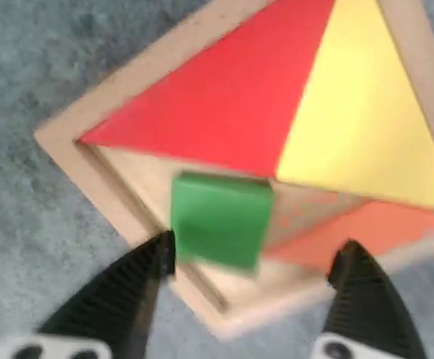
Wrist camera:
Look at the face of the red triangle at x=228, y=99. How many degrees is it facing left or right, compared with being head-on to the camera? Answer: Right by 5°
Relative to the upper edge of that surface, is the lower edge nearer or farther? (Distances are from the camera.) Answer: Farther
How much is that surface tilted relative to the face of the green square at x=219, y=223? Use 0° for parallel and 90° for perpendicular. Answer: 5°
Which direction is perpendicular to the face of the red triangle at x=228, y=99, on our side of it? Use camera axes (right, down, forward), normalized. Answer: x=0.05, y=0.42, z=-0.91
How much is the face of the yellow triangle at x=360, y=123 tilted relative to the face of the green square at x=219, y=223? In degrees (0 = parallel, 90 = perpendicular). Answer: 4°
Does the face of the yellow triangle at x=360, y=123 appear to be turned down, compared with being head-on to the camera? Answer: Yes
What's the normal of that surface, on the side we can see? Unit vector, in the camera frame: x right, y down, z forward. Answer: x=0.05, y=0.46, z=-0.89
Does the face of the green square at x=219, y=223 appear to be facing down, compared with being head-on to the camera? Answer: Yes
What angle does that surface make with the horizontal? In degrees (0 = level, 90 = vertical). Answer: 6°
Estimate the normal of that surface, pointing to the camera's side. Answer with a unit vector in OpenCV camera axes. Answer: x=-0.03, y=0.46, z=-0.89
